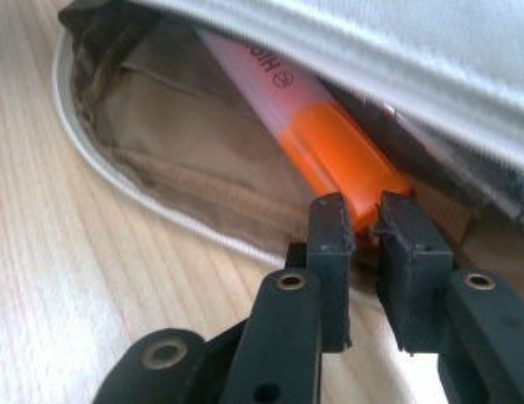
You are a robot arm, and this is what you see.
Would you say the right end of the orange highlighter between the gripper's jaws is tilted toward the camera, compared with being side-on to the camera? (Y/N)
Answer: Y
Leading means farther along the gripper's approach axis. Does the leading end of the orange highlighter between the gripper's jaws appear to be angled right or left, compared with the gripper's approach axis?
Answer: left
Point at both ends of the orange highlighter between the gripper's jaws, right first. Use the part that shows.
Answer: column 392, row 209 and column 205, row 23
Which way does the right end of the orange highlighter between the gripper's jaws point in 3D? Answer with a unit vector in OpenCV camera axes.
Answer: [0.60, 0.70, -0.40]
